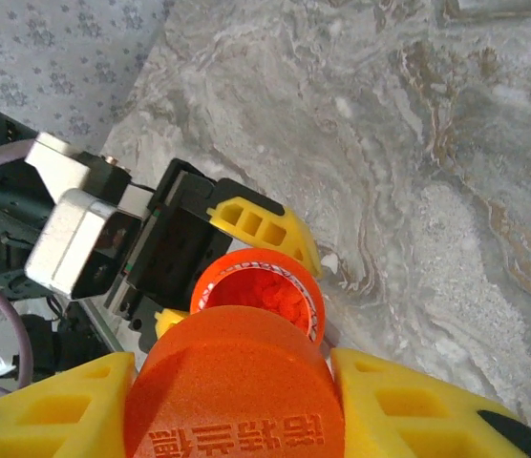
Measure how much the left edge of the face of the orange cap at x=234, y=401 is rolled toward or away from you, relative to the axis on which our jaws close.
3 degrees away
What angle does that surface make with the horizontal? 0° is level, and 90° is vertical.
40 degrees
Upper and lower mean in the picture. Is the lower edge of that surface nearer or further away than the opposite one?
further away
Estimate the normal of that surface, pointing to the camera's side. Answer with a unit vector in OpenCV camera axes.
x=0.05, y=0.13, z=-0.99
